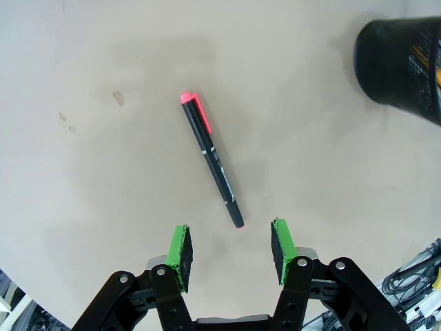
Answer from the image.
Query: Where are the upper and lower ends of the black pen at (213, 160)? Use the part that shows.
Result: (186, 92) and (240, 227)
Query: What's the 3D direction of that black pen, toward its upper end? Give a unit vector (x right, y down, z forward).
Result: x=-0.34, y=-0.86, z=-0.39
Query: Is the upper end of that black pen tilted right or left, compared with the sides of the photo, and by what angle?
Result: Left by 22 degrees
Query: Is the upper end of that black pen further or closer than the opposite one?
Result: Closer
